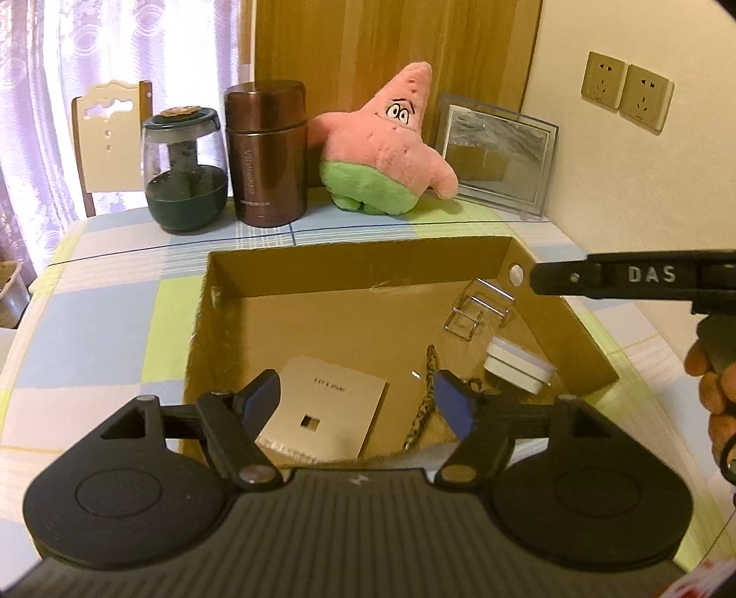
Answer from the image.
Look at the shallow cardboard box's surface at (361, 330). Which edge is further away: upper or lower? The upper edge
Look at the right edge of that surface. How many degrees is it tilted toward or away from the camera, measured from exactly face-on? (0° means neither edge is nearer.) Away from the camera by 7 degrees
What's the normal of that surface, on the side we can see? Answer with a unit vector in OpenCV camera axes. [0.10, -0.72, -0.68]
